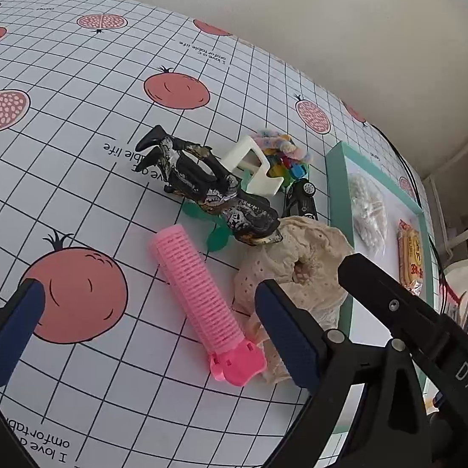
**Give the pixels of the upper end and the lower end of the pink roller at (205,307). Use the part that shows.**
(160,231) and (249,382)

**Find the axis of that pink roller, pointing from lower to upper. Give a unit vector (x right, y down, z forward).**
(-0.55, -0.83, 0.08)

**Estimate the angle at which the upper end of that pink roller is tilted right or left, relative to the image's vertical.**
left by 31°

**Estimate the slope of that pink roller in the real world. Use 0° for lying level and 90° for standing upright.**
2°

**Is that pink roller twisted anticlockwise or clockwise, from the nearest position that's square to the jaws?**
anticlockwise

